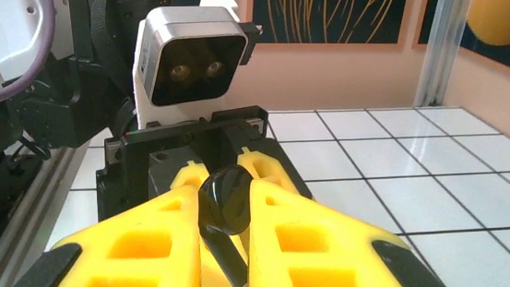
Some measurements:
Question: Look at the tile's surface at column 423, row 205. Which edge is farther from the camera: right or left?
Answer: Right

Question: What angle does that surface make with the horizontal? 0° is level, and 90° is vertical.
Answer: 0°

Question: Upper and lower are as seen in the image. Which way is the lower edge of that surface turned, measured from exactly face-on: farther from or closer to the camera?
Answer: Closer

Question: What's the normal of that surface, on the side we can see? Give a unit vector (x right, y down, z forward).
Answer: [0.07, -0.84, -0.53]

